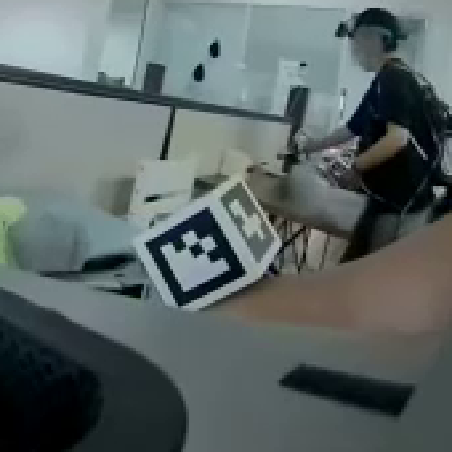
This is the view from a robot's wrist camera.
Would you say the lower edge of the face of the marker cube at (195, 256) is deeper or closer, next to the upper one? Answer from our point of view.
deeper
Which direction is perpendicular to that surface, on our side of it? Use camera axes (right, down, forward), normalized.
x=-0.03, y=0.08, z=-1.00
